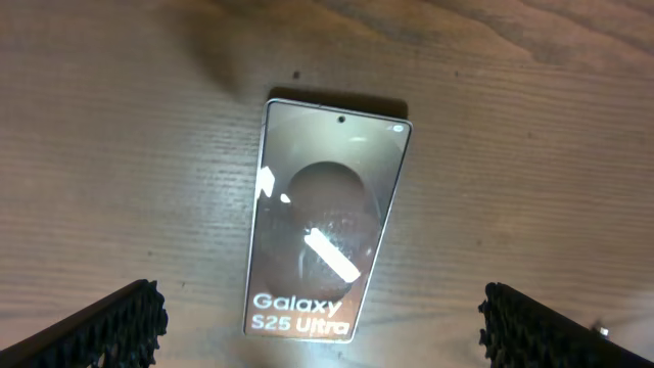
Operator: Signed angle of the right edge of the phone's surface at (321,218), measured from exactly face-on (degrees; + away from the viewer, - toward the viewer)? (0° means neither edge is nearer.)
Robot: 5
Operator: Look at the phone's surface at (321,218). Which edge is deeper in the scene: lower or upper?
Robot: lower
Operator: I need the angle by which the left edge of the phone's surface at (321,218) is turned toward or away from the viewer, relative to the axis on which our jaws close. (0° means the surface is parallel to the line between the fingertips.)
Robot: toward by 6°
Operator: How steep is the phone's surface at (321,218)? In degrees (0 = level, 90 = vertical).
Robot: 1°
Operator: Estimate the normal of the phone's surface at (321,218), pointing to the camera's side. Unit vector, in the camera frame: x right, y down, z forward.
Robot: [0.09, 0.41, -0.91]
